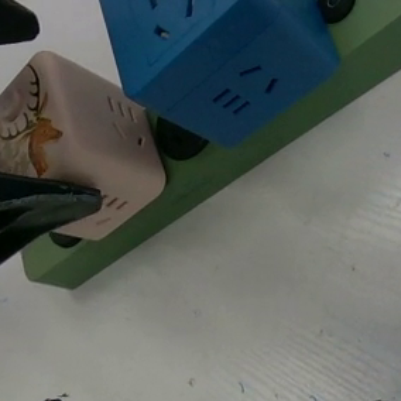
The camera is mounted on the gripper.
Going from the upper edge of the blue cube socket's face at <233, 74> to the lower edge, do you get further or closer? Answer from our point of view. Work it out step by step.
Normal (right, down, forward): (0.25, 0.84, -0.49)
Result: further
